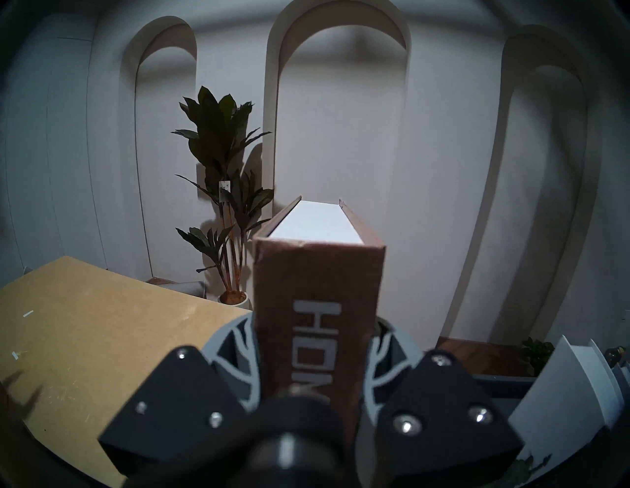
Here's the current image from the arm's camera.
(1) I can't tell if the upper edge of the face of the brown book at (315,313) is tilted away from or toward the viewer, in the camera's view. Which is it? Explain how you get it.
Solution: Normal (right, down, forward): [-0.03, 0.28, -0.96]
Result: Toward.
